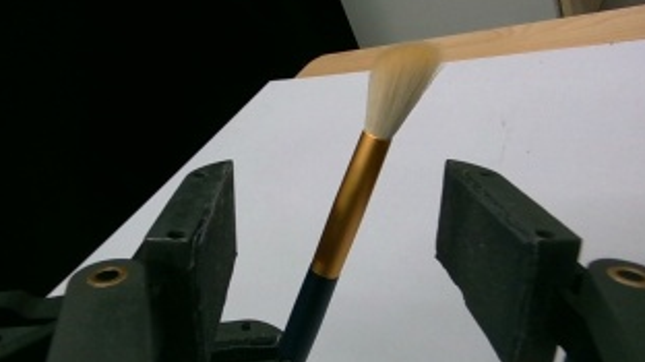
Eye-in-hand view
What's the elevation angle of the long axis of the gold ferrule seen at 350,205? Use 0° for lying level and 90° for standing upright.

44°

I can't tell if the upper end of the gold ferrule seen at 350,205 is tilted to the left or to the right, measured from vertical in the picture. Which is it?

to the right

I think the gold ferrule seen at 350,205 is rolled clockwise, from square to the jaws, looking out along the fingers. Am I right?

yes

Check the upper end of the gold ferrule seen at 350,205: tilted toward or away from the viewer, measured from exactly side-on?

toward the viewer

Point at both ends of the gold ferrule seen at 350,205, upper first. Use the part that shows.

376,135 and 323,276

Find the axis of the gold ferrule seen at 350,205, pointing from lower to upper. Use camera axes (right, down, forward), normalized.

[0.31, -0.89, -0.34]

